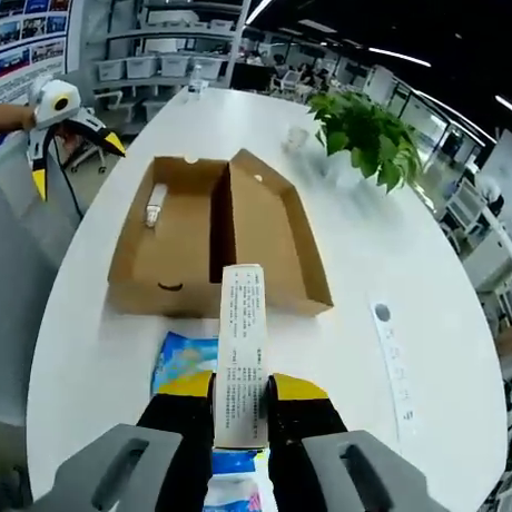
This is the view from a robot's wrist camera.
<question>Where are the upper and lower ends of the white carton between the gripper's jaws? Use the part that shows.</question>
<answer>x=244, y=265 and x=239, y=448</answer>
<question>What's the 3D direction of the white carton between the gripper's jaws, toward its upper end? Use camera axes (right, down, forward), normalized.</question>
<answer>x=-0.02, y=-0.71, z=0.71</answer>
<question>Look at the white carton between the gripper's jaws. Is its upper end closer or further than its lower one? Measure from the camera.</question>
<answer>Further.</answer>
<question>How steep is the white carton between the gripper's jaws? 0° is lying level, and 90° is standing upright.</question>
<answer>5°.</answer>
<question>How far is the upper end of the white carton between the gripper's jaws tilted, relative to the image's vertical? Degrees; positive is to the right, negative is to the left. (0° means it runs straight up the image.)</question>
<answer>2</answer>
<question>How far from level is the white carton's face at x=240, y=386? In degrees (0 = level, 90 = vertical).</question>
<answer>9°.</answer>
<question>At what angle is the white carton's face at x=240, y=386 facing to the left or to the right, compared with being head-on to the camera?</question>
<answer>Right by 4°.</answer>
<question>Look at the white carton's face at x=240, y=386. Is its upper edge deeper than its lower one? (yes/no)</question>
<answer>Yes.</answer>
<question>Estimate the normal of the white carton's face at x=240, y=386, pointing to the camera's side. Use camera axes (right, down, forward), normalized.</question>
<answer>x=0.12, y=-0.69, z=-0.71</answer>
